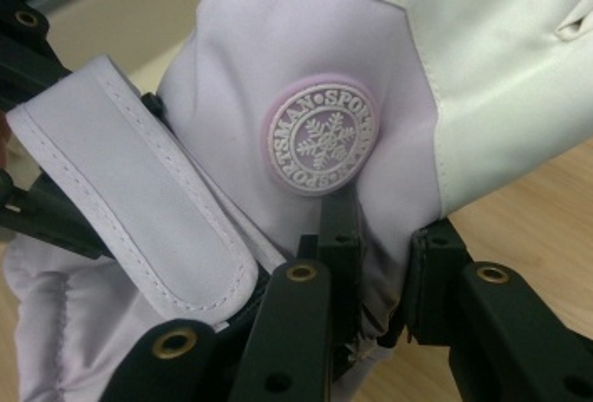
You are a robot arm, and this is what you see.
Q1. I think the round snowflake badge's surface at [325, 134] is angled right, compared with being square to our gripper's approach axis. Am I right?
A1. yes

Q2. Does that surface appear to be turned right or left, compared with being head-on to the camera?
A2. right

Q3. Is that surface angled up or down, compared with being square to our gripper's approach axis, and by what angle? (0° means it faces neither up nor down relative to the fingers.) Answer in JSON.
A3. {"direction": "down", "degrees": 12}

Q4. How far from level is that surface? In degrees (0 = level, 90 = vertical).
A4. 61 deg

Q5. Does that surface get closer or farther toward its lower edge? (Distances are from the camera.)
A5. farther

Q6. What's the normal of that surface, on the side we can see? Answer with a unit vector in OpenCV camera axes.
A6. x=0.09, y=0.49, z=-0.87

